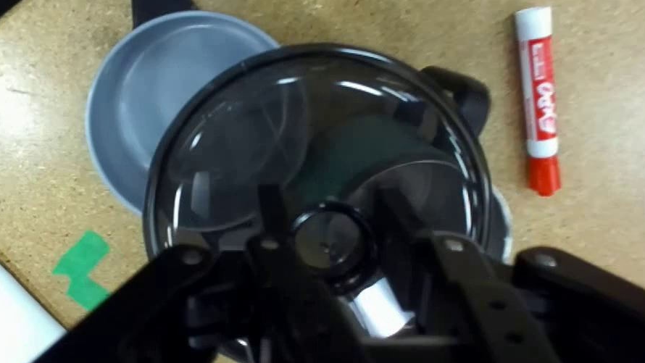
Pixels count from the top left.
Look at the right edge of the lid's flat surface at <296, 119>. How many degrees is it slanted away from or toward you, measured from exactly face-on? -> 6° away
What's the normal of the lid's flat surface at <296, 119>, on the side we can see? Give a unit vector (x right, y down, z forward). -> (0.15, 0.11, -0.98)
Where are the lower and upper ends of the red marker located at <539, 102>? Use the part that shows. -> <546, 195> and <531, 8>
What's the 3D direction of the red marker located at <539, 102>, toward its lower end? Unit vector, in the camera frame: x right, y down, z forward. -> (0.18, 0.92, 0.35)
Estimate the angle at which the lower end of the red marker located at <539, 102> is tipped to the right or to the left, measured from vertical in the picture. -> 4° right
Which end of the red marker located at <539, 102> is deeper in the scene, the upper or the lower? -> lower
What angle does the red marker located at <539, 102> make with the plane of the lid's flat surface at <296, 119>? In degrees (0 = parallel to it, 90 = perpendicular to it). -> 12°
